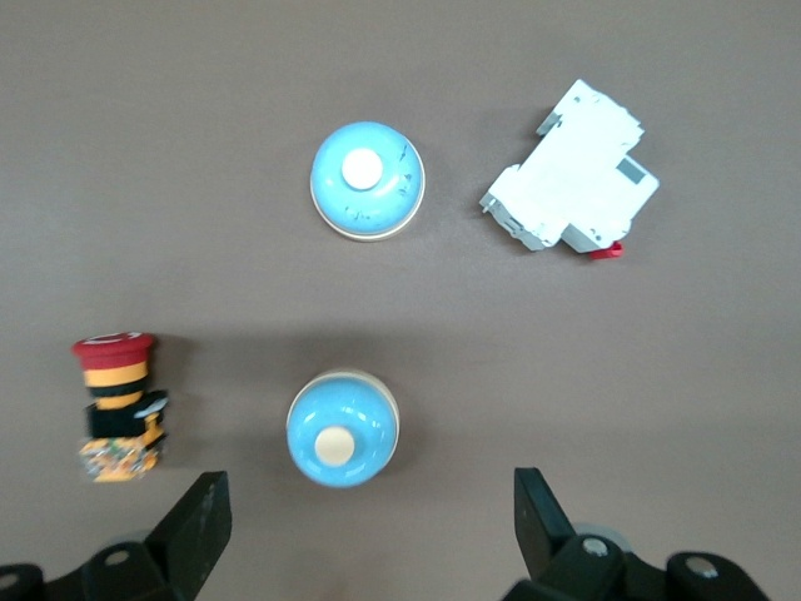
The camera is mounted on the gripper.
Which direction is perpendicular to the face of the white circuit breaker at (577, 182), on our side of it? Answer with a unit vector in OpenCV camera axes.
[-0.02, 0.04, -1.00]

